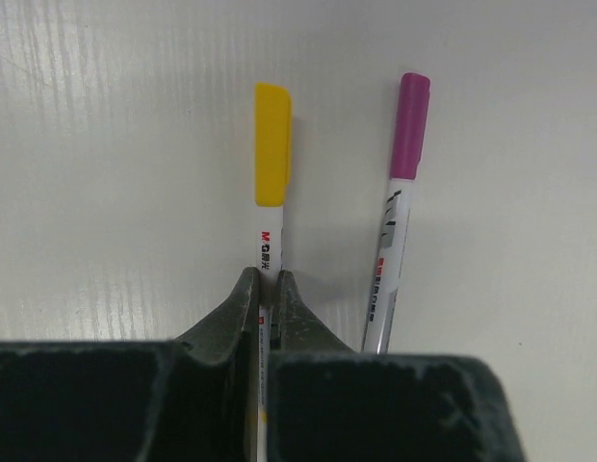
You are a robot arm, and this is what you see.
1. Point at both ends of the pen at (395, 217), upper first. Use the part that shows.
(416, 73) and (375, 353)
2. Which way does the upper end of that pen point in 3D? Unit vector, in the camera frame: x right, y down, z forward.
x=0.11, y=-0.98, z=-0.16
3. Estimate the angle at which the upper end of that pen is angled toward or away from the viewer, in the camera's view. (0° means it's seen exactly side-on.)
toward by 6 degrees
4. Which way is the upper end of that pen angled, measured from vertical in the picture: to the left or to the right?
right
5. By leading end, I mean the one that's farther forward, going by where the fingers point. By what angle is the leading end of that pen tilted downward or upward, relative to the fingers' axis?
up by 50 degrees
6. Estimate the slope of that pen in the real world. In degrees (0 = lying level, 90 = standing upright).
0 degrees
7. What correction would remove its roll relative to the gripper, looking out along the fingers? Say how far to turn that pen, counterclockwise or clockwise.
turn it CCW by 8 degrees
